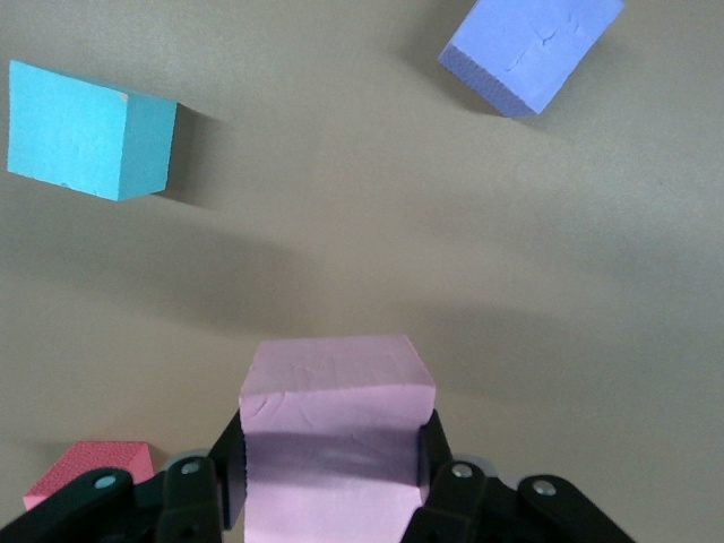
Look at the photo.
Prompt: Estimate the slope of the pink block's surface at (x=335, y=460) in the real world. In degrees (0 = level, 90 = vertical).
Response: 11 degrees

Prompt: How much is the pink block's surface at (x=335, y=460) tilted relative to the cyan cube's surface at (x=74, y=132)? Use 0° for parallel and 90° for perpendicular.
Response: 11 degrees

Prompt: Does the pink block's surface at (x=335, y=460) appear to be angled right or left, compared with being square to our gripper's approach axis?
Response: right

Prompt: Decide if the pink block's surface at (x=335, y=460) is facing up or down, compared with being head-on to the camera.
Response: down

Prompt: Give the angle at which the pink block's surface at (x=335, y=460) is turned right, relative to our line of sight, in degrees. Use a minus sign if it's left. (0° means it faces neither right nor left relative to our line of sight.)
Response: 6

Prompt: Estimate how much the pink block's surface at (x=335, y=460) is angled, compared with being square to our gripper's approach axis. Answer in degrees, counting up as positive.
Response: -7

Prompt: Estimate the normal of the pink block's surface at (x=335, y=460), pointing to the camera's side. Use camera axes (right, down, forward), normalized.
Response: (0.14, 0.19, -0.97)

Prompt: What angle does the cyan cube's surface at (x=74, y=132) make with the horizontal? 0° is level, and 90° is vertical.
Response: 1 degree

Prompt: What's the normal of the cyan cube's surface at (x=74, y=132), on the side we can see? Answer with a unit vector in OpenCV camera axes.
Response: (-0.03, 0.28, -0.96)

